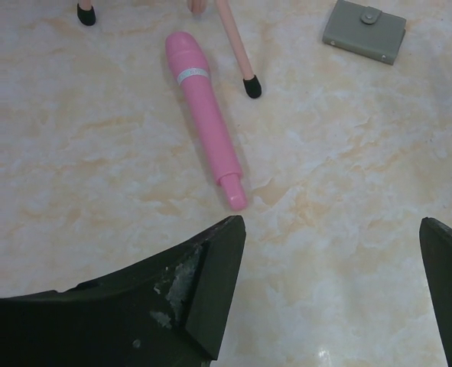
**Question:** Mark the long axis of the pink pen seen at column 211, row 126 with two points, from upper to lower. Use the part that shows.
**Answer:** column 177, row 31 and column 240, row 209

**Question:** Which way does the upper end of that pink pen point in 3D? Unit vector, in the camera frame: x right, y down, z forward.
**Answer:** [-0.30, -0.89, 0.34]

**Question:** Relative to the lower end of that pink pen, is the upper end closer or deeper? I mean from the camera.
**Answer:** deeper

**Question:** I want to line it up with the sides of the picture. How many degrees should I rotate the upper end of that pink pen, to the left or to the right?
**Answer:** turn it to the right by 19°

